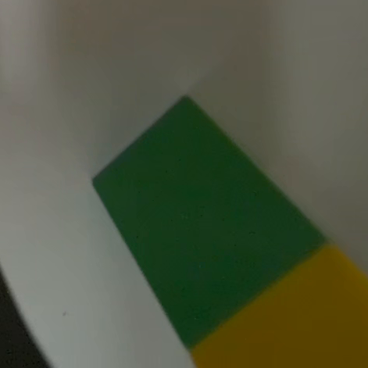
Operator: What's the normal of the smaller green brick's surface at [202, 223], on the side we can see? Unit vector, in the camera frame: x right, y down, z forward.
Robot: (-0.47, -0.46, -0.75)
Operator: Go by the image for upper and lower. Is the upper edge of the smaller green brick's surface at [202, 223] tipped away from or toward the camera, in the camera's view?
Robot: Away.
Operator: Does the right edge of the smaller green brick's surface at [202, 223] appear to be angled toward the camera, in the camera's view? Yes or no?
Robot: Yes.
